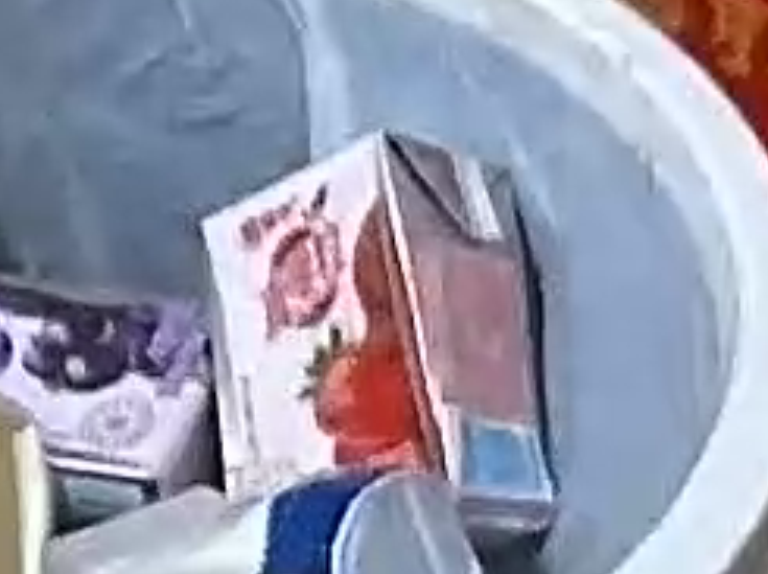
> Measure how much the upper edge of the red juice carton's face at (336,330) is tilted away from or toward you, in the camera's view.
4° away.
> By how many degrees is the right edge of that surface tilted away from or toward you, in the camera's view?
45° toward.
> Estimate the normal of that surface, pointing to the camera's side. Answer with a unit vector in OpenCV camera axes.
[-0.68, -0.07, -0.73]
